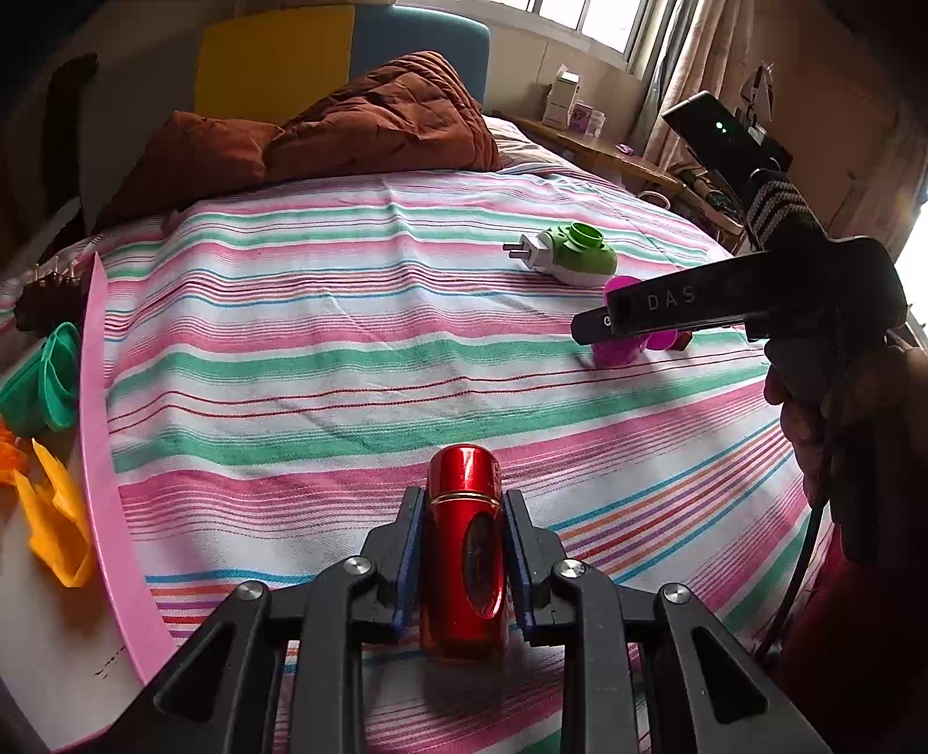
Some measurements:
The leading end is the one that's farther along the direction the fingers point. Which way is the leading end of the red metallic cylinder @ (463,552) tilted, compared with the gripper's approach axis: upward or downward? Up
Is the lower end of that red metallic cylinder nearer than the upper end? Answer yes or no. Yes
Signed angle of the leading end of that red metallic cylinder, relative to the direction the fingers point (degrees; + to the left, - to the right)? -2
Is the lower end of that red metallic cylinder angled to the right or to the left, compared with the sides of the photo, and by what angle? Left by 2 degrees
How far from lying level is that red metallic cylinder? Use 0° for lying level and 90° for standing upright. 1 degree
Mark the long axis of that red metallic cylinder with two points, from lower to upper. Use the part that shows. (460,659) and (466,444)
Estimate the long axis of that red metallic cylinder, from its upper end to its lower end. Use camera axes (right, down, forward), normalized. [-0.02, 0.72, -0.70]
